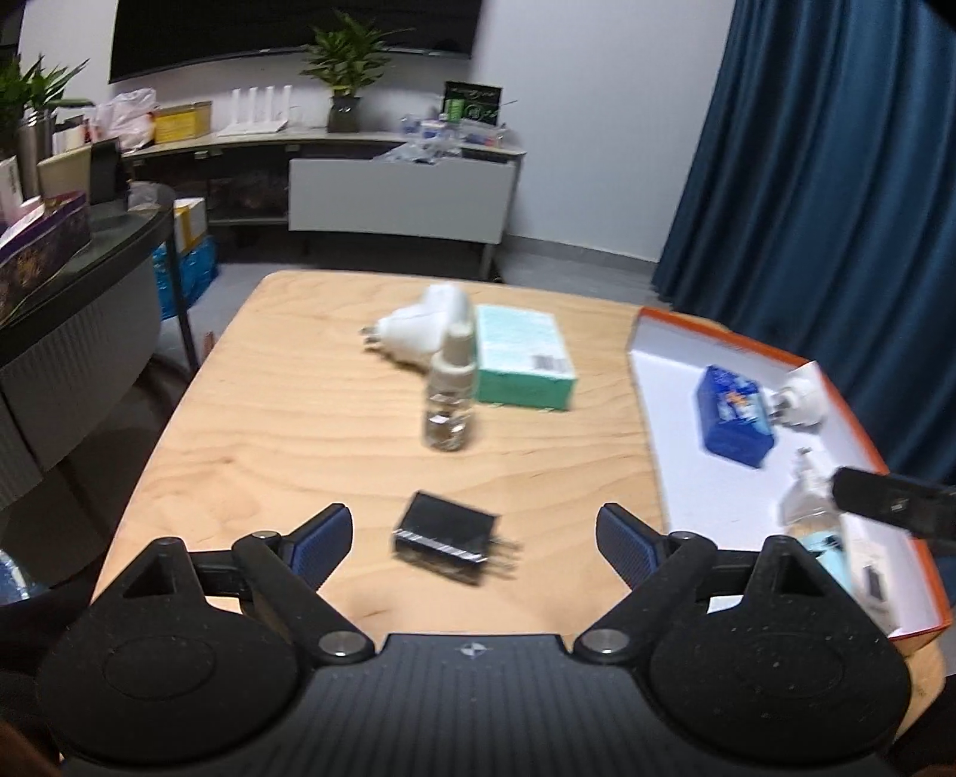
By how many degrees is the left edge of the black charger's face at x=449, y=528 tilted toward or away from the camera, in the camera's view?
toward by 4 degrees
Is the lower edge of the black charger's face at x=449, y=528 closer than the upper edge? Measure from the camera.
yes
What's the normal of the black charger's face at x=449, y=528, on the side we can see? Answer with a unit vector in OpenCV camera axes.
(0.11, -0.75, -0.65)
